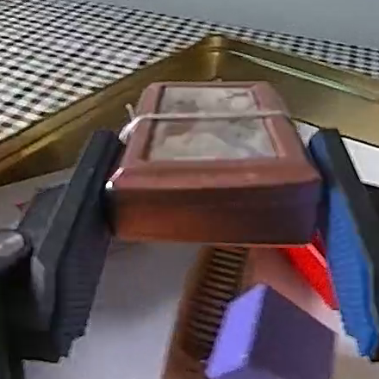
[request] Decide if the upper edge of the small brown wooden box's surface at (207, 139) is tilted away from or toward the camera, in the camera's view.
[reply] away
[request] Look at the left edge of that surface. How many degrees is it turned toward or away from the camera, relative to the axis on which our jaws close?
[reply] away by 1 degree
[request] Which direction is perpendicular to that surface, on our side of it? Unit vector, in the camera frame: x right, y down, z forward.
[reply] x=-0.02, y=-0.85, z=-0.53
